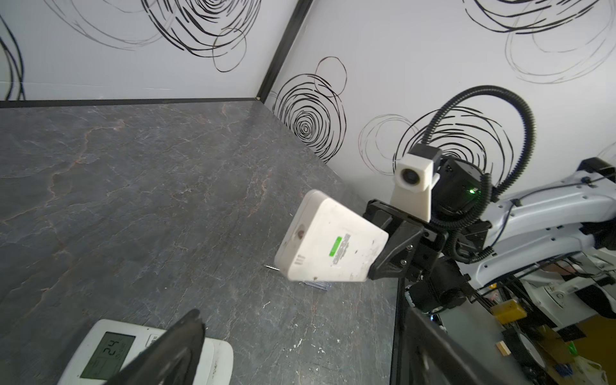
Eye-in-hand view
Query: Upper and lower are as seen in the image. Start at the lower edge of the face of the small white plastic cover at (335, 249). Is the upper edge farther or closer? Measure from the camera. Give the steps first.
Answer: Normal (right, down, forward): (0.68, 0.32, -0.66)
Result: closer
